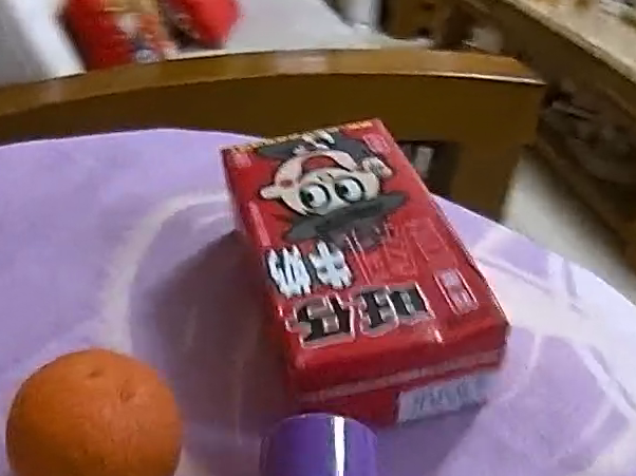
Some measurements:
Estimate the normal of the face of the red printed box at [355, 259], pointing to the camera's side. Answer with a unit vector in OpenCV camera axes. (-0.03, -0.72, -0.69)
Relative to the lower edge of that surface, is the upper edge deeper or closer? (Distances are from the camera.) deeper
